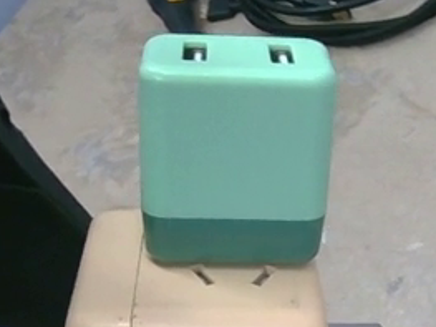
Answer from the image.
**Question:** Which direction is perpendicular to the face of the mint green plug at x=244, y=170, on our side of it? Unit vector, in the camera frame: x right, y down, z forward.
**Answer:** x=-0.03, y=0.36, z=-0.93

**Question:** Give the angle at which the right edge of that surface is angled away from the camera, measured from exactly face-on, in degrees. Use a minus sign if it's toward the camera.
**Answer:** 0

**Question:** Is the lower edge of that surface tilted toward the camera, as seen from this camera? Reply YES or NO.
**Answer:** NO

